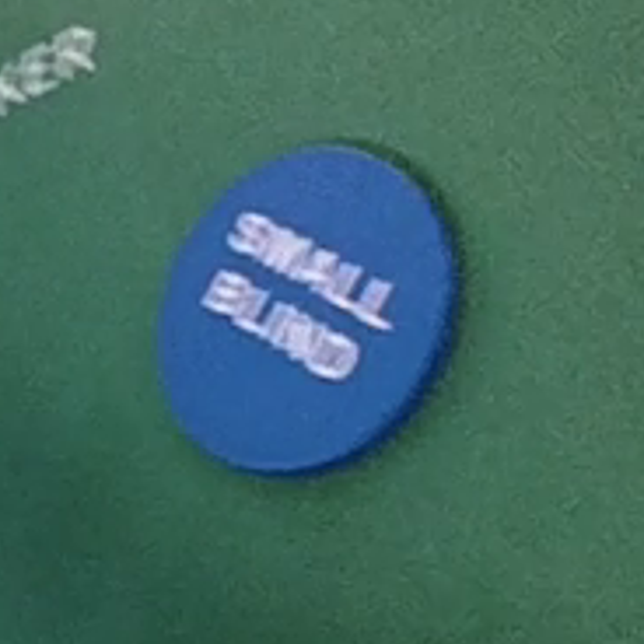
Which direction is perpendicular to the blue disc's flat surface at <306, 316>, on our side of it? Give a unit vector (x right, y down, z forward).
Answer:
x=-0.50, y=-0.36, z=-0.79
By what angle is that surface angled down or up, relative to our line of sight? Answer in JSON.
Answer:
{"direction": "up", "degrees": 25}
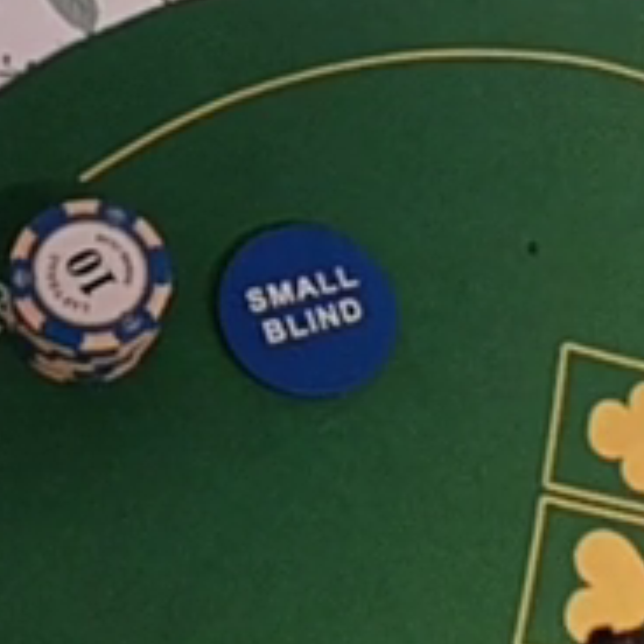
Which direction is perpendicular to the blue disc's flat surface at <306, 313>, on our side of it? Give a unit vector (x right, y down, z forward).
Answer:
x=0.22, y=-0.34, z=-0.92
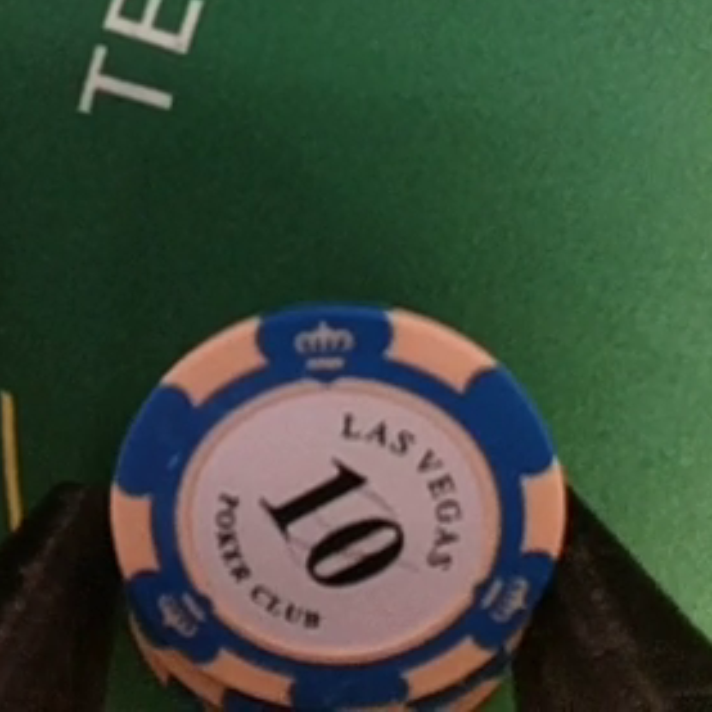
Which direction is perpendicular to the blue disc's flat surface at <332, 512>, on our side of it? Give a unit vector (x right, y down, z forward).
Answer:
x=0.00, y=0.21, z=-0.98
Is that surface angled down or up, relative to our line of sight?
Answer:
Down.
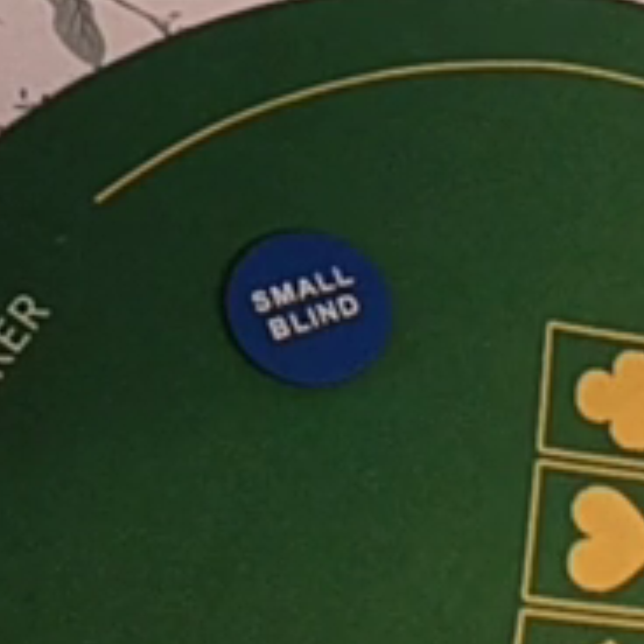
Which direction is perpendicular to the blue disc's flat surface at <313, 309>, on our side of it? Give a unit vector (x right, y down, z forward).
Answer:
x=0.18, y=-0.36, z=-0.92
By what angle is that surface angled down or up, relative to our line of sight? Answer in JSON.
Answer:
{"direction": "up", "degrees": 22}
